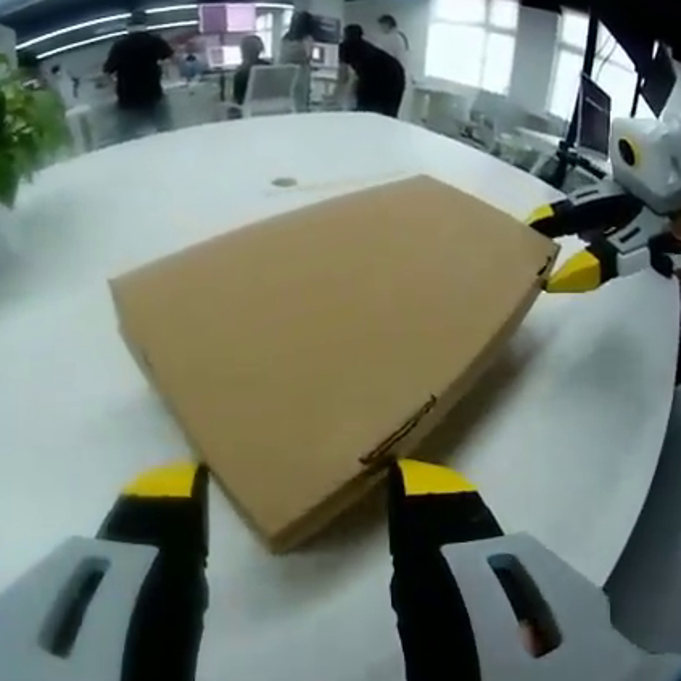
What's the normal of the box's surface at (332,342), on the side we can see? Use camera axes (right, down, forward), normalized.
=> x=0.12, y=-0.65, z=-0.75
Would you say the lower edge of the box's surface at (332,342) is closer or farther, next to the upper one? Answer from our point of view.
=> Closer.
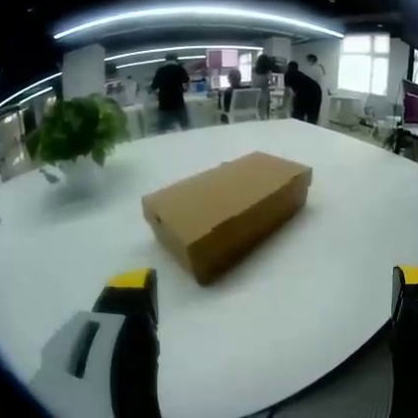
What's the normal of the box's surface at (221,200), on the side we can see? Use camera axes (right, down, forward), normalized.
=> x=-0.12, y=-0.82, z=-0.56
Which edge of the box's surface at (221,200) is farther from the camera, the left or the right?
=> Left.
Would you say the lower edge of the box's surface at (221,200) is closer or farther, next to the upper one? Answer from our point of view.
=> Closer.
